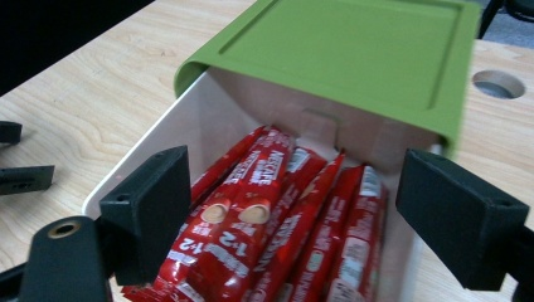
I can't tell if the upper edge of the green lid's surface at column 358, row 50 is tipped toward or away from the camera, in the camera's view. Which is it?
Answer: away
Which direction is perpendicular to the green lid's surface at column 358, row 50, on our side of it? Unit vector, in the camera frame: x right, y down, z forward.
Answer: [-0.07, -0.63, -0.77]
